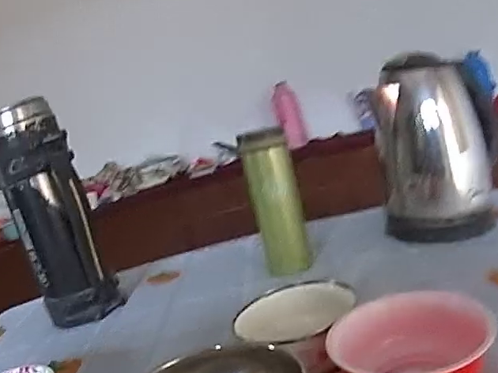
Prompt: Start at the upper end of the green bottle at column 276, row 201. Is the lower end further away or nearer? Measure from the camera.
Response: further away

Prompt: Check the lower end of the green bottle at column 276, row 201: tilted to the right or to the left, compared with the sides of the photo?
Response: right

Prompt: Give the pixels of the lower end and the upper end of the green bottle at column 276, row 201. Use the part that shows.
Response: column 291, row 273 and column 260, row 130

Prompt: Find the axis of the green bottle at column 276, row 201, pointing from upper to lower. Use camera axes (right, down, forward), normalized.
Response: x=0.22, y=0.96, z=0.14

